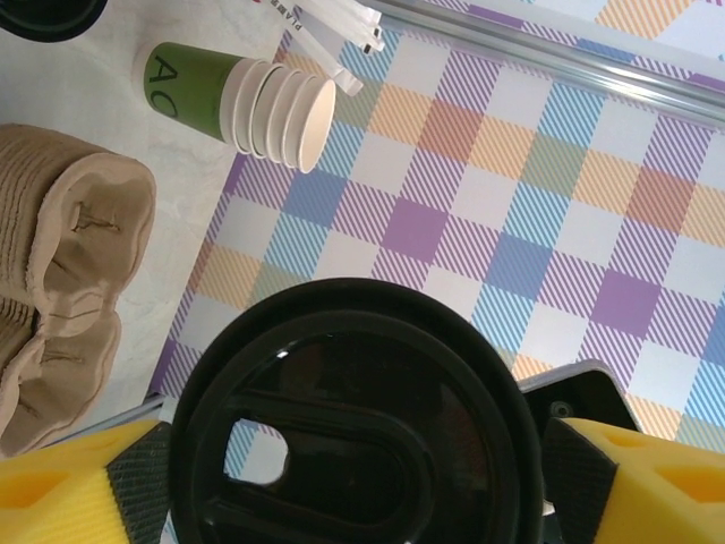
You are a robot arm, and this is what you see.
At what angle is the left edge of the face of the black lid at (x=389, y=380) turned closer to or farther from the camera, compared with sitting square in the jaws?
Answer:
farther by 5°
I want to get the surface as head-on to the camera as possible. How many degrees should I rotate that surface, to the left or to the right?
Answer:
turn it right by 1°
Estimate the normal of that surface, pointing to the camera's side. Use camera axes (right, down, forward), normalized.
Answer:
(-0.08, -0.10, -0.99)
